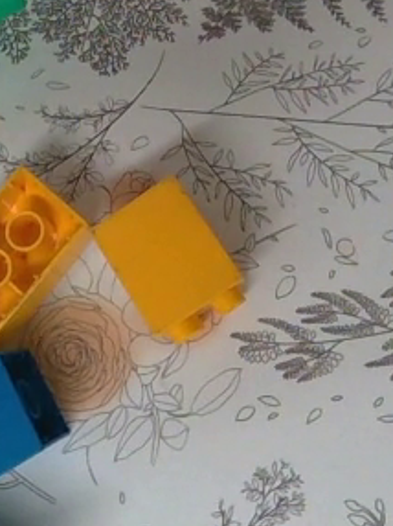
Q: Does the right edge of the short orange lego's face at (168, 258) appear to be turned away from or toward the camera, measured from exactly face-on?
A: Toward the camera
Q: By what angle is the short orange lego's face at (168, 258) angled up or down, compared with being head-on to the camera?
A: 5 degrees up
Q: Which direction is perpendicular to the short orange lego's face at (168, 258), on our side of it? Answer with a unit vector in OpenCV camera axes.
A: (-0.10, -0.08, -0.99)
